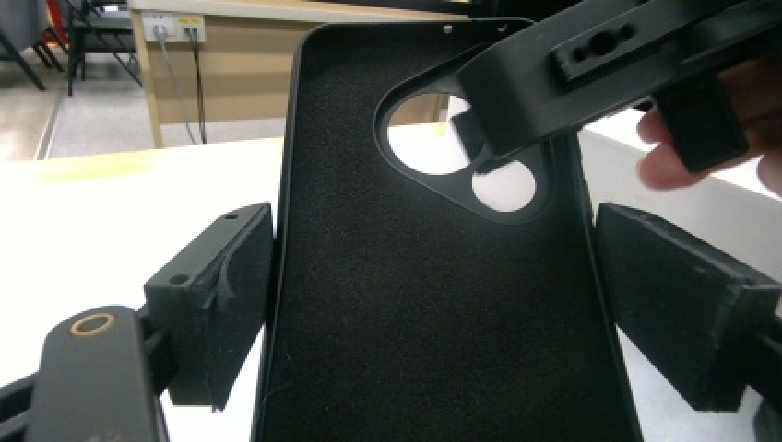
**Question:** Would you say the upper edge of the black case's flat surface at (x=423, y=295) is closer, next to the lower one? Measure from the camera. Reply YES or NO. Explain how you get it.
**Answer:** Normal (right, down, forward): (0.00, -0.41, -0.91)
Result: NO

